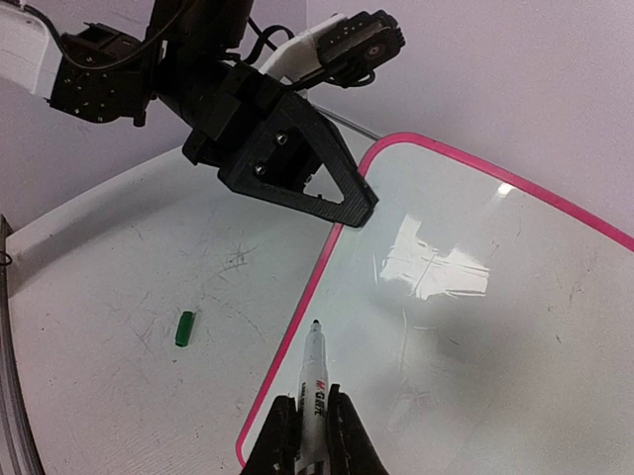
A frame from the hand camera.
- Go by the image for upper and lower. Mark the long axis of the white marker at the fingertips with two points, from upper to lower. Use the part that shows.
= (x=317, y=321) and (x=310, y=474)
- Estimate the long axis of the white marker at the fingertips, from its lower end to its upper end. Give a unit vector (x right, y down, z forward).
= (0.02, -0.33, 0.94)
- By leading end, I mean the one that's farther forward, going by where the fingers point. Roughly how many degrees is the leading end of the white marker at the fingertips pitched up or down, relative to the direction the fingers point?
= down by 7°
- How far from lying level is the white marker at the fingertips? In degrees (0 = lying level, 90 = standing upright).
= 26°
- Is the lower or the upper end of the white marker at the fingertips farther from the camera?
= upper
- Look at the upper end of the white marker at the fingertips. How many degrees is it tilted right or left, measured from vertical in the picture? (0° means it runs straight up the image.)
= right by 3°
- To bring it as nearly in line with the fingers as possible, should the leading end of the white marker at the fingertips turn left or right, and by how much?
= turn it left by 3°
